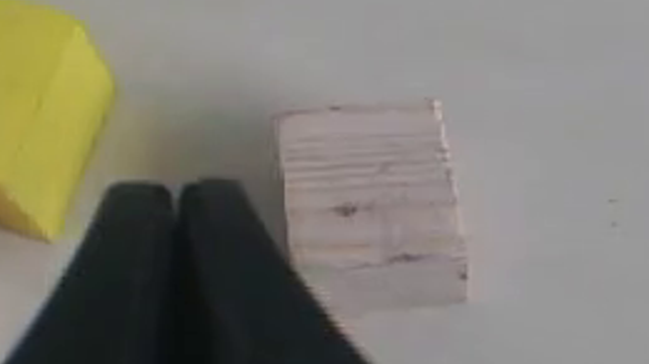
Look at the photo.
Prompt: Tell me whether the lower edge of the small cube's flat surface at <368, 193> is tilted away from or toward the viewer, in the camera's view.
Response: Toward

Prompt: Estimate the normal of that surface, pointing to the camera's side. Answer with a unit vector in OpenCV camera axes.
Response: [-0.07, -0.31, -0.95]

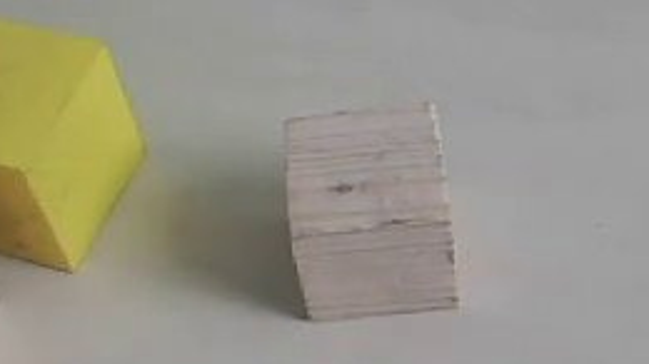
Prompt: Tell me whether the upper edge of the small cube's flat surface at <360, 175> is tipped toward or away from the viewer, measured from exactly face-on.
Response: Away

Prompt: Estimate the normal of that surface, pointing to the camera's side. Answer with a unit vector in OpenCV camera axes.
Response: [-0.13, -0.61, -0.78]

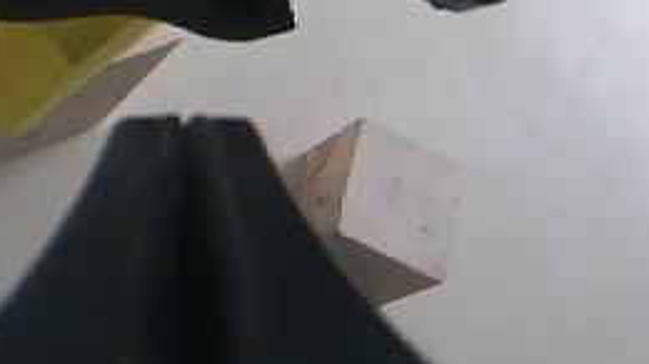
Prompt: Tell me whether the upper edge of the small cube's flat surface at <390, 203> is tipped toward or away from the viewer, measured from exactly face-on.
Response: Away

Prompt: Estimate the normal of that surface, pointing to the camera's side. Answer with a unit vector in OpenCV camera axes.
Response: [0.44, -0.25, -0.86]

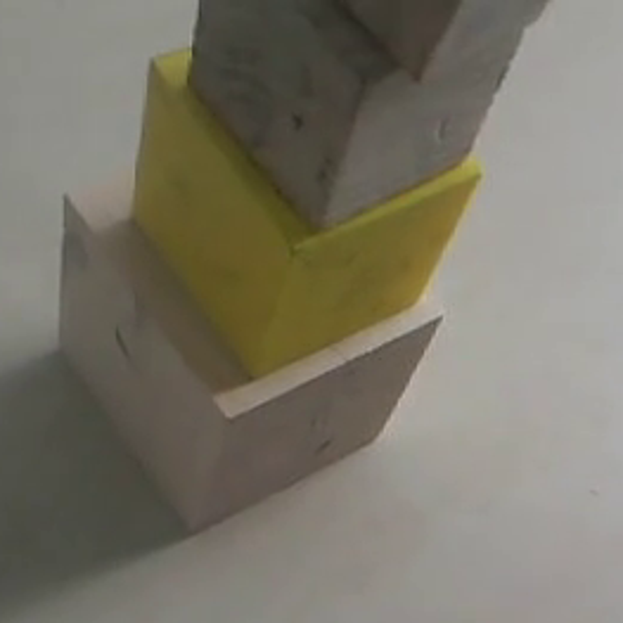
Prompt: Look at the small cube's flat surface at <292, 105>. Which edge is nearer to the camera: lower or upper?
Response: Upper

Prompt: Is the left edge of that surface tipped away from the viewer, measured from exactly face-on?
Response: Yes

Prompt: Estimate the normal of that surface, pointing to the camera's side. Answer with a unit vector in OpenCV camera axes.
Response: [-0.74, 0.43, -0.51]

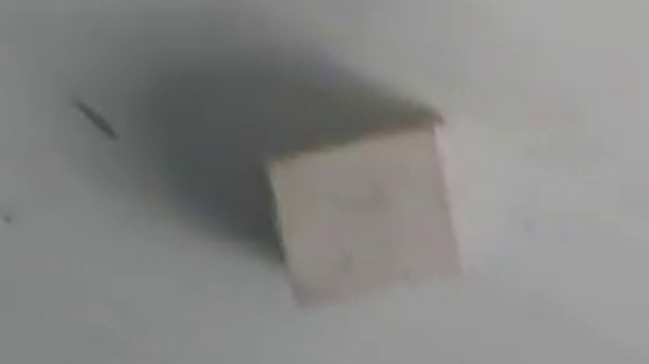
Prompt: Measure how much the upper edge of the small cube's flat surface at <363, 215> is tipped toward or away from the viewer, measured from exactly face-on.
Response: Toward by 3°

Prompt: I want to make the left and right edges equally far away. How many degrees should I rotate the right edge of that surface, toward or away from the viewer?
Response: Turn it away from the viewer by 9°

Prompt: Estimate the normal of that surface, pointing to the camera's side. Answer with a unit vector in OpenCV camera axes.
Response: [-0.18, 0.03, -0.98]

